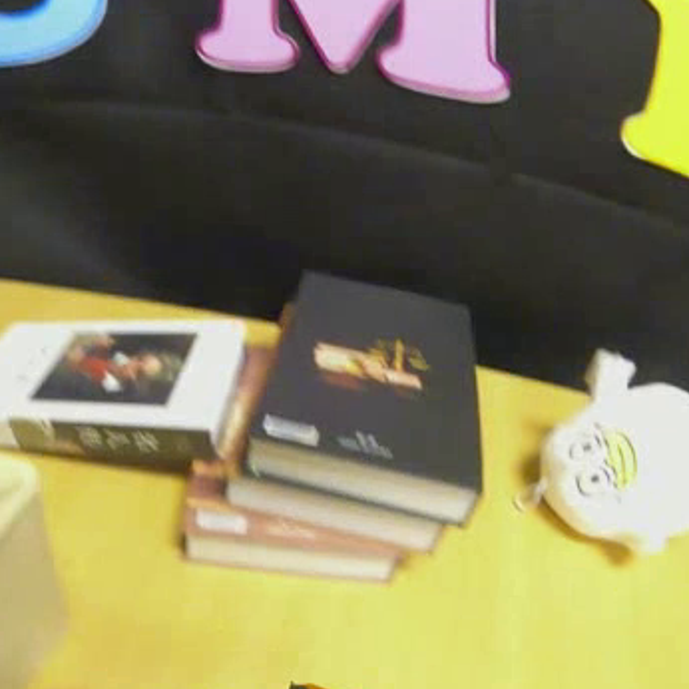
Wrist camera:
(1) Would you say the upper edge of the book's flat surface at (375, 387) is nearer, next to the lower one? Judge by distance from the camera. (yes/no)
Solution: no
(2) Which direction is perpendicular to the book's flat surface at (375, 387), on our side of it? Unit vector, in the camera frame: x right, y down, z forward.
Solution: x=0.17, y=-0.84, z=-0.52
